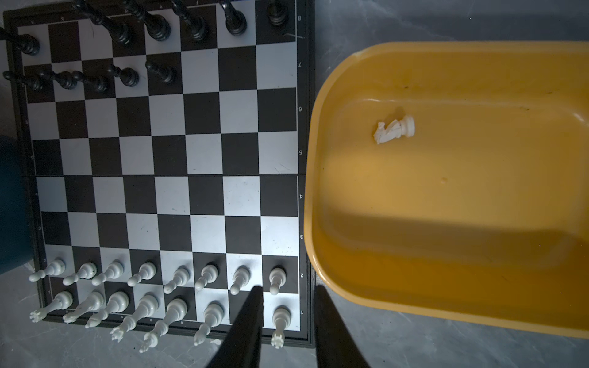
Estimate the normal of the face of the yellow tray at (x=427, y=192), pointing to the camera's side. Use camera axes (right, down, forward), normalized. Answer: x=-0.09, y=0.12, z=-0.99
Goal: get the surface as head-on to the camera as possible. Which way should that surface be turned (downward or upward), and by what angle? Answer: turn it 9° up
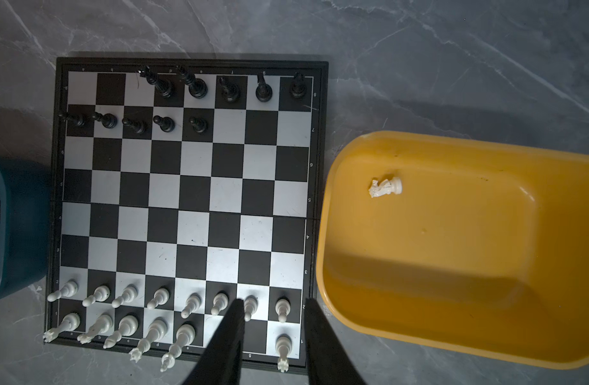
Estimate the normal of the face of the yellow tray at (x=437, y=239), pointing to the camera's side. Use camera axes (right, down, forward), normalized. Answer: x=0.03, y=0.02, z=-1.00
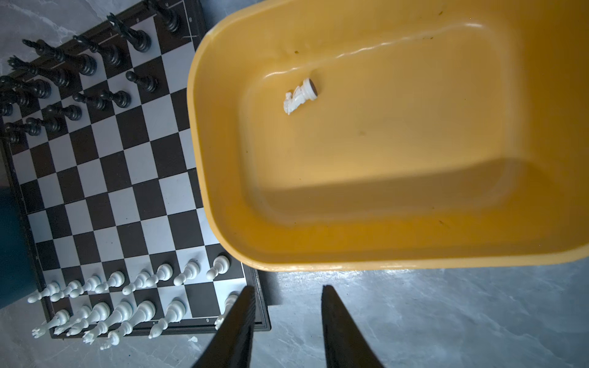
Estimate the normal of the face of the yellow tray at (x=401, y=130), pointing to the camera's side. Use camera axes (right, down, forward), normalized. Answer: x=-0.19, y=0.12, z=-0.97
